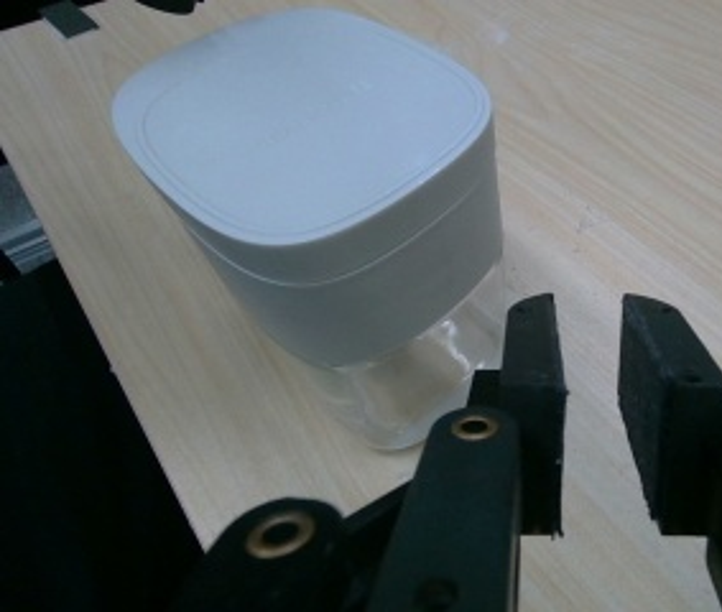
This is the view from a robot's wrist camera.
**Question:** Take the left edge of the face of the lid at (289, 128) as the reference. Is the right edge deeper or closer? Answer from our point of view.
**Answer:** closer

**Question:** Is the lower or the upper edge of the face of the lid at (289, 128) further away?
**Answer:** the upper edge

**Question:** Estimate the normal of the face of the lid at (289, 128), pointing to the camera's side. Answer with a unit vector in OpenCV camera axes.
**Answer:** (-0.24, -0.57, -0.79)

